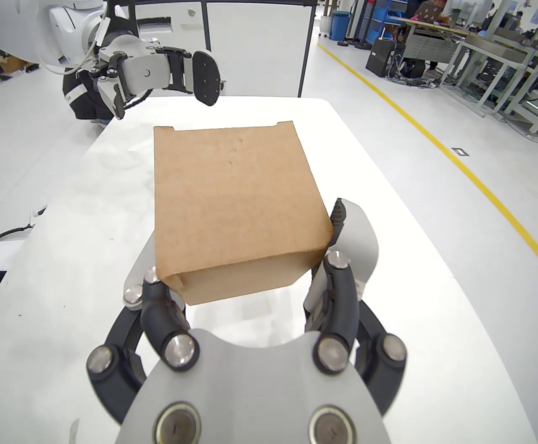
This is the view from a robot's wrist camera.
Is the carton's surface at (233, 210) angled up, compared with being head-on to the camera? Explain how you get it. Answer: Normal (right, down, forward): x=0.17, y=-0.43, z=-0.89
Result: yes
